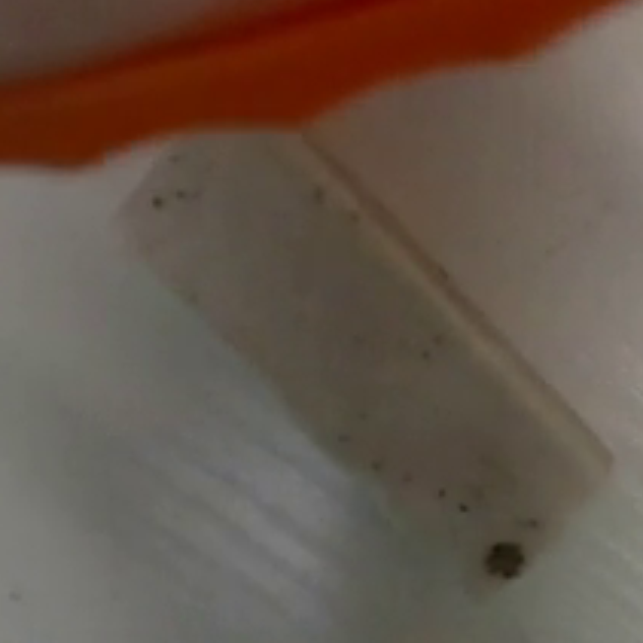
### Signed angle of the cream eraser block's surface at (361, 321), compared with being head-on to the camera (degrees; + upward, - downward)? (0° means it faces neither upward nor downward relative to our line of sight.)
-12

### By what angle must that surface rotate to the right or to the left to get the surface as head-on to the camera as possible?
Turn it 9 degrees right

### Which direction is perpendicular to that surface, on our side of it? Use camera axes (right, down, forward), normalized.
(-0.19, 0.21, -0.96)

